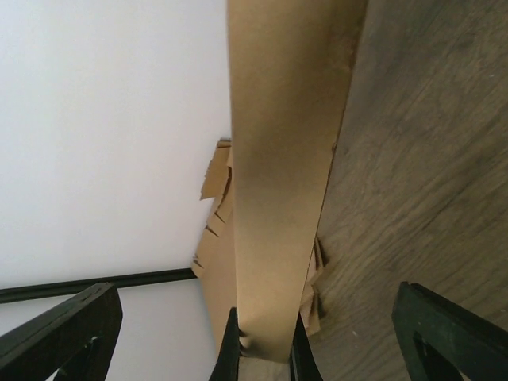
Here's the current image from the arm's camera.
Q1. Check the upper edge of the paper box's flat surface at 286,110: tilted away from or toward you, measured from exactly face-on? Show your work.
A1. Normal (right, down, forward): x=-0.16, y=0.61, z=-0.77
Result: Toward me

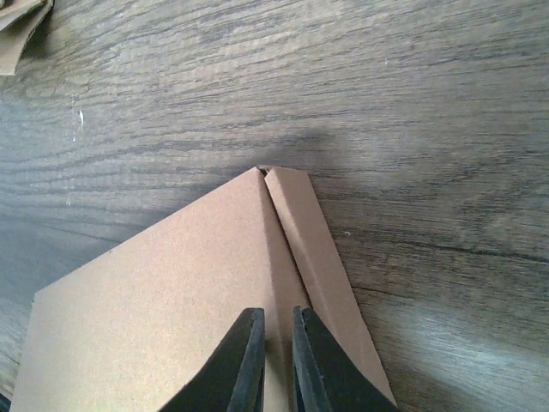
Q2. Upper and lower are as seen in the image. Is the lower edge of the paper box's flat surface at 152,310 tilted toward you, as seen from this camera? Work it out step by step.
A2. Normal (right, down, forward): x=-0.62, y=-0.27, z=-0.74
Result: Yes

